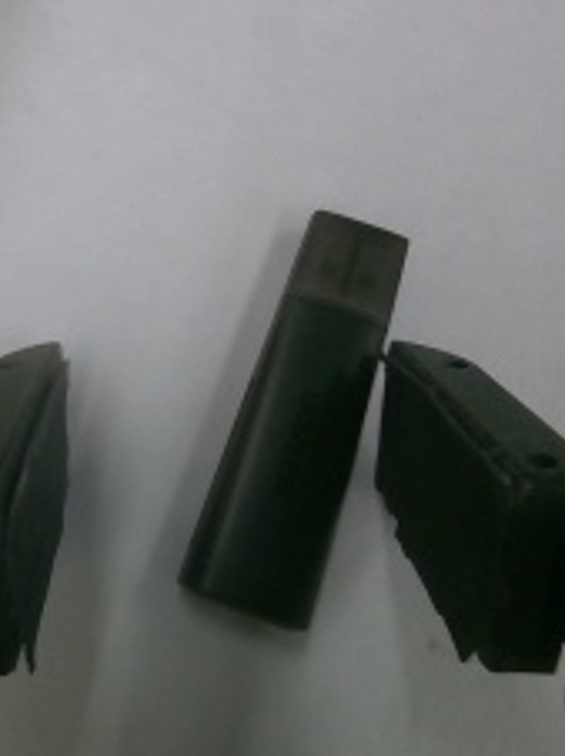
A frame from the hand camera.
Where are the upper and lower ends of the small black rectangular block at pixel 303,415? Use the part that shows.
364,222 and 240,609

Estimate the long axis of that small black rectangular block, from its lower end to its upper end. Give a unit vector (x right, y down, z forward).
[0.30, -0.90, 0.32]

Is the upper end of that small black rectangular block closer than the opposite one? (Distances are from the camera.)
no

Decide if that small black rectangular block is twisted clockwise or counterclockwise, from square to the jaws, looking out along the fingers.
clockwise

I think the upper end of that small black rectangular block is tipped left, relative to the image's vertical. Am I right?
no

